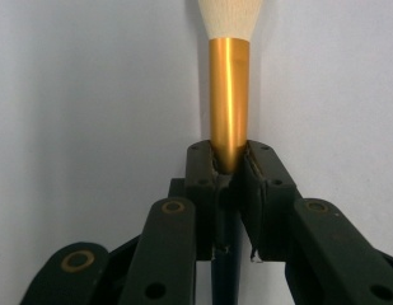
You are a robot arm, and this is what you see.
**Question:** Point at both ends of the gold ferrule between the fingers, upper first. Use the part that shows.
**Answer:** (228, 38) and (228, 173)

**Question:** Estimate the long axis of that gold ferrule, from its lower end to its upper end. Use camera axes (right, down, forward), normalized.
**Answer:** (-0.03, -0.98, -0.21)

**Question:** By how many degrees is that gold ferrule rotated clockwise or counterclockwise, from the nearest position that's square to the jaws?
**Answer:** 2° counterclockwise

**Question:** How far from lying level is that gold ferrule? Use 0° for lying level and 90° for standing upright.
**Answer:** 5°

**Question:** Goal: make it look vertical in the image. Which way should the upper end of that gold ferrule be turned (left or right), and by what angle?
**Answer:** 0°

